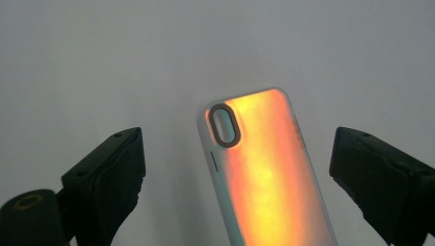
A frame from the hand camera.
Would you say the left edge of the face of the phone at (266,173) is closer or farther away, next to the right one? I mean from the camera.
Closer.
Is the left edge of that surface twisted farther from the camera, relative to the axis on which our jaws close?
No.
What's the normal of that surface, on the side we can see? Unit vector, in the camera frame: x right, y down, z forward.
[0.24, -0.17, -0.96]
